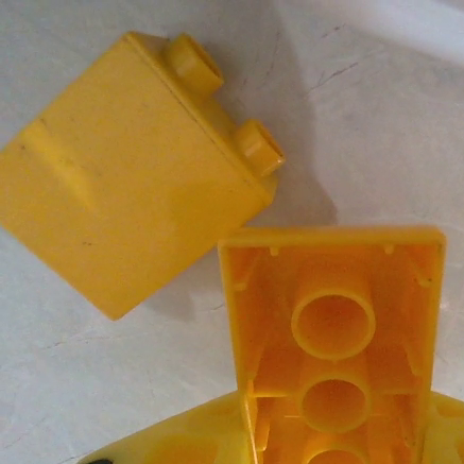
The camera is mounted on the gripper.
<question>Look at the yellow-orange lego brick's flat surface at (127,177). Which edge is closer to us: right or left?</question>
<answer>Right</answer>
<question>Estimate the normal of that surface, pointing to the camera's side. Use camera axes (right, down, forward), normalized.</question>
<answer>[-0.18, 0.34, -0.92]</answer>
